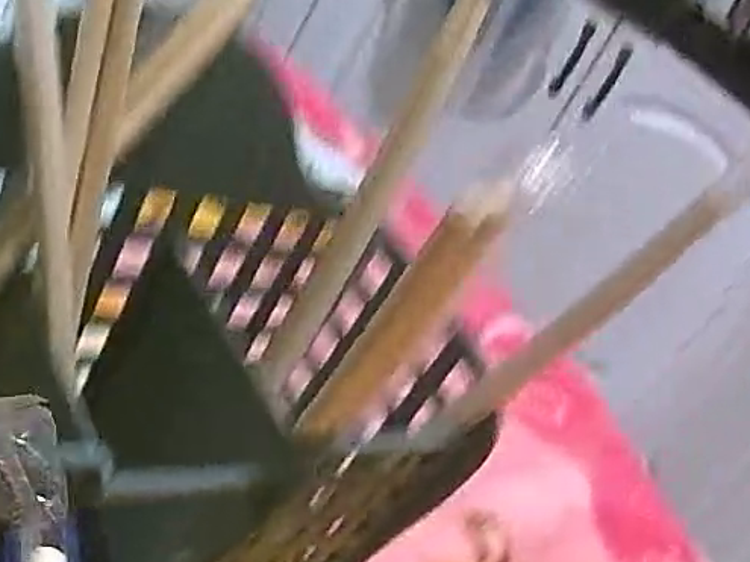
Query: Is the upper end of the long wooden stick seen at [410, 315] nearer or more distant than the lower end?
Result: nearer
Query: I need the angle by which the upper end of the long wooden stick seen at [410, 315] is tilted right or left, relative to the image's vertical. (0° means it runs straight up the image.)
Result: 36 deg right
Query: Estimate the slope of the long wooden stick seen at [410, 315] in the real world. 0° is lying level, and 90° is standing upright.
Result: 66 deg
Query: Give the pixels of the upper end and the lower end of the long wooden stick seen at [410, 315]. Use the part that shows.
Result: [503, 184] and [312, 442]
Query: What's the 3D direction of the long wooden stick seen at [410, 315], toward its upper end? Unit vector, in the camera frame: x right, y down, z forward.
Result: x=0.36, y=-0.54, z=-0.76
